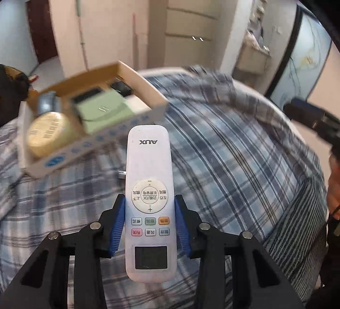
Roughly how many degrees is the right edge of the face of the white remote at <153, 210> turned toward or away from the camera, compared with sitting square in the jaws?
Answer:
toward by 1°
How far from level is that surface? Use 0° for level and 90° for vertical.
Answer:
7°
